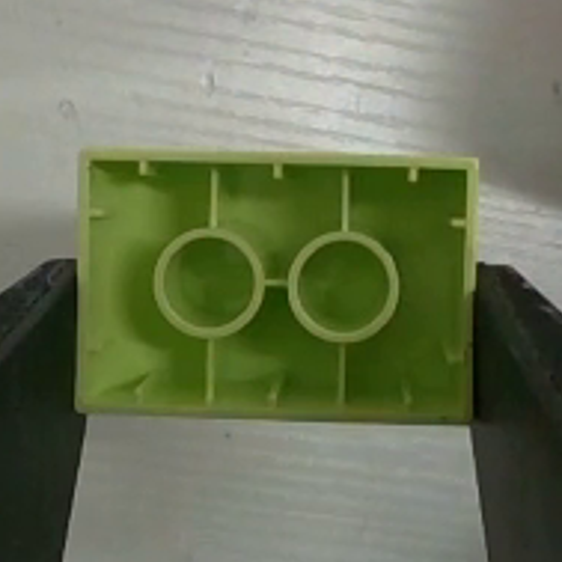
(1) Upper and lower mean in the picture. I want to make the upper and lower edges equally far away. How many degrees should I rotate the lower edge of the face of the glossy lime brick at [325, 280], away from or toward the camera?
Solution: Turn it 7° toward the camera.
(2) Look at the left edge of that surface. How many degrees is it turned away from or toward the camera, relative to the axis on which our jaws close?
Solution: 2° toward.
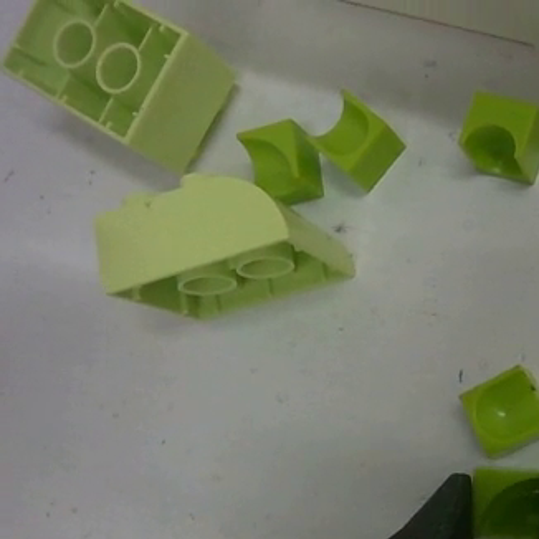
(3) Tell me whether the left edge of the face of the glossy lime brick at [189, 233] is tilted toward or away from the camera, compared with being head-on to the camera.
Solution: Away.
